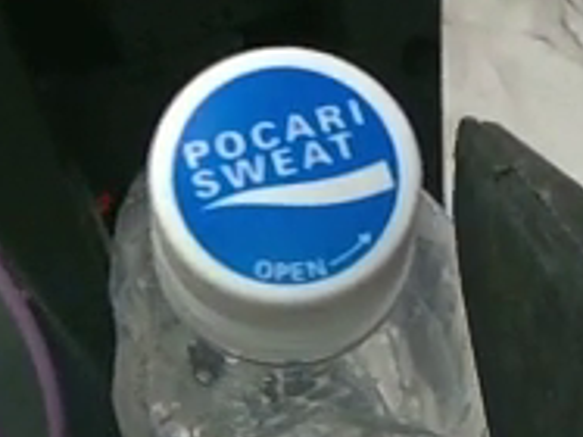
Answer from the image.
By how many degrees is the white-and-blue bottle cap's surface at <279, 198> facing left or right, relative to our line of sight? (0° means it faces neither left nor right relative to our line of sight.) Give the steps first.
Normal (right, down, forward): (0.04, -0.24, -0.97)
Result: 2° right
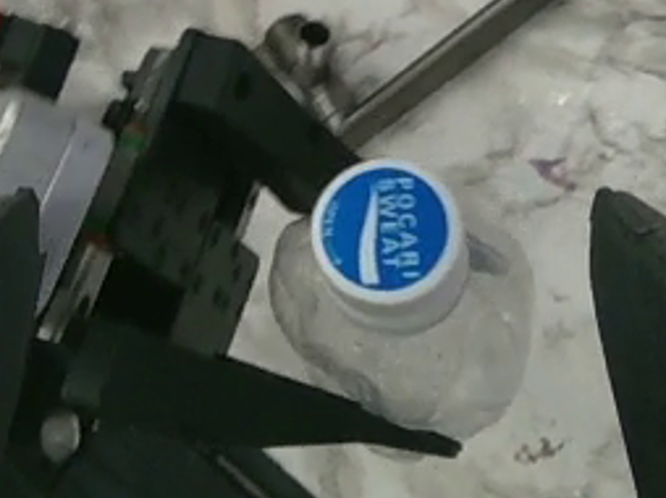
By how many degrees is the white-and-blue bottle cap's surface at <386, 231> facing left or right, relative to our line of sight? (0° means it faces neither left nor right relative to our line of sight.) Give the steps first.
Normal (right, down, forward): (-0.15, -0.20, -0.97)
Result: 6° left
